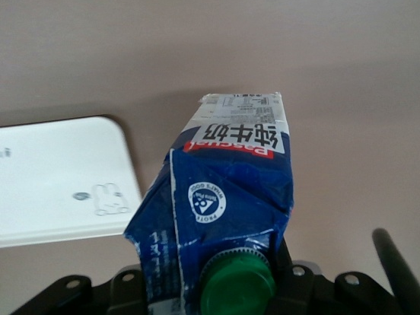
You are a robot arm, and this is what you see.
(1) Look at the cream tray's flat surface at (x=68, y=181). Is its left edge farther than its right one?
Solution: yes
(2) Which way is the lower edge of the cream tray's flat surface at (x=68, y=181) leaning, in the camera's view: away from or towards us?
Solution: away from us
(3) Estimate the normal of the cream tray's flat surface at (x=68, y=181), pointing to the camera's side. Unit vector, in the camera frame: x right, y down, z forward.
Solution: [-0.11, 0.43, -0.90]
